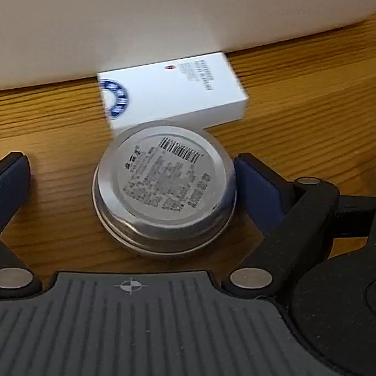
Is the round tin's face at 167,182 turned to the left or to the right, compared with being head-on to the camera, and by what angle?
To the right by 5 degrees.
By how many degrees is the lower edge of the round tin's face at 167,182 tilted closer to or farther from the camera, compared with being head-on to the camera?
Closer to the camera by 22 degrees.
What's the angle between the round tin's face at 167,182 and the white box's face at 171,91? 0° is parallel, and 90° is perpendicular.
5 degrees.
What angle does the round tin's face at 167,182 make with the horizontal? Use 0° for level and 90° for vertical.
5 degrees.
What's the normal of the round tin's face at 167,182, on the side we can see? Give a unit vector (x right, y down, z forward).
[0.12, -0.36, -0.92]
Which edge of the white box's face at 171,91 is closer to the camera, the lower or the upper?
The lower edge.
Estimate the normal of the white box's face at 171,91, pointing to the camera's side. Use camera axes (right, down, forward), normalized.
[0.10, -0.43, -0.90]
